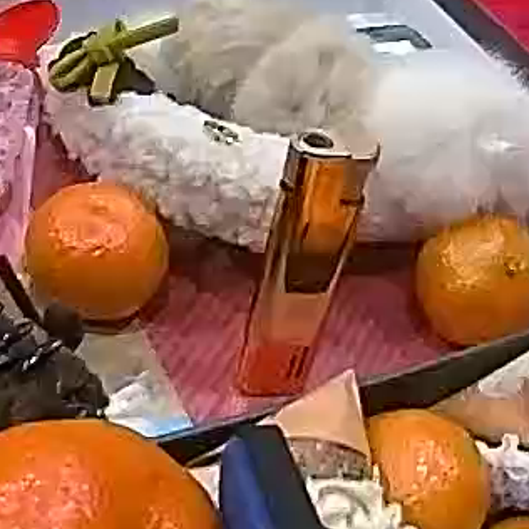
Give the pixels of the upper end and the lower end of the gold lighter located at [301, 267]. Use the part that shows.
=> [333, 135] and [267, 399]
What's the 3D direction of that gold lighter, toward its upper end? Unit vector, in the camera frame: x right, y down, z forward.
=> [0.16, -0.73, -0.67]
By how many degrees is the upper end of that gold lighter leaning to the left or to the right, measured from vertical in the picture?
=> right by 14 deg
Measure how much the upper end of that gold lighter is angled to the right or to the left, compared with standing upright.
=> left by 3 deg
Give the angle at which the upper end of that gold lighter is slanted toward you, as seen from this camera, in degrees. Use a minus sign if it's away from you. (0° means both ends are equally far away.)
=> 42
